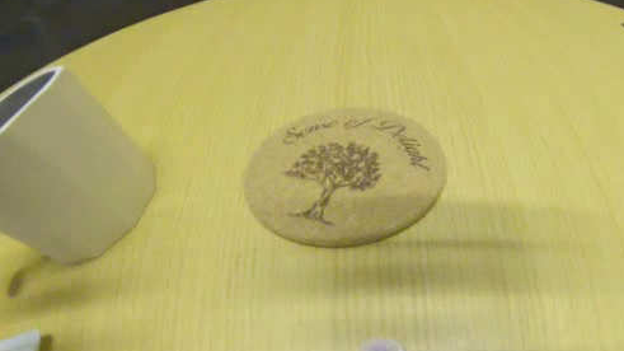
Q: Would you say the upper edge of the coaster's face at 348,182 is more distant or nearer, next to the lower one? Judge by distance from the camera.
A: more distant
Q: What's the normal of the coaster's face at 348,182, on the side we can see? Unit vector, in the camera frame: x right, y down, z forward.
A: [-0.17, -0.64, -0.75]
